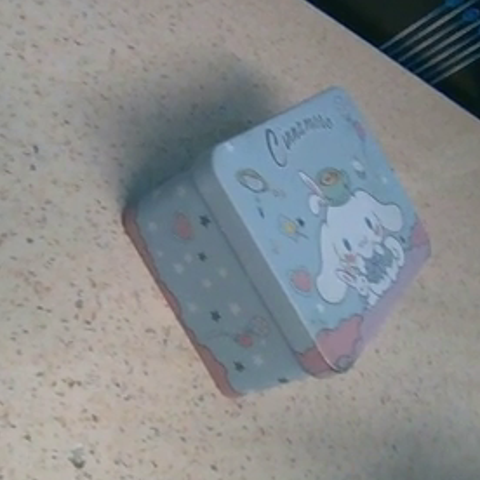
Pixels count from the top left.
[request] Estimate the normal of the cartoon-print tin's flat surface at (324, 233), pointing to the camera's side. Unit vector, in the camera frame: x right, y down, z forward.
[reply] x=0.71, y=-0.34, z=-0.62
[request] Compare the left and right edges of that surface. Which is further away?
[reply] Right
